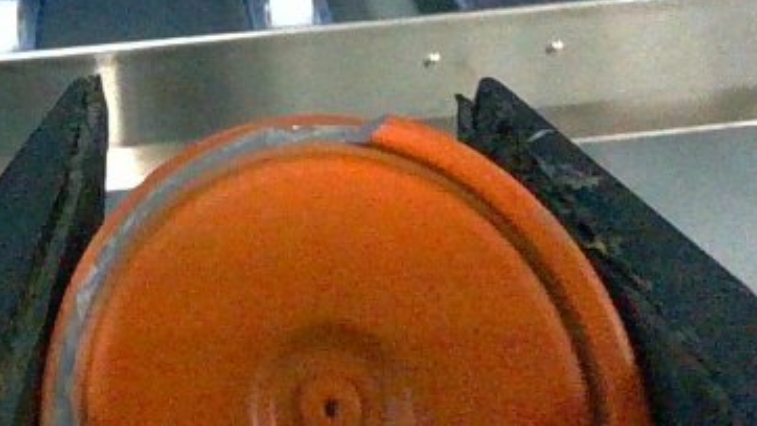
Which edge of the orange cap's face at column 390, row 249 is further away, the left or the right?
The right edge.

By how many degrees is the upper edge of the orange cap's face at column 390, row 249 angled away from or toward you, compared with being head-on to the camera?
4 degrees away from me.

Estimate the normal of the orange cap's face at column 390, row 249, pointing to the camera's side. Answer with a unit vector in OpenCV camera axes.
[0.21, -0.10, -0.97]

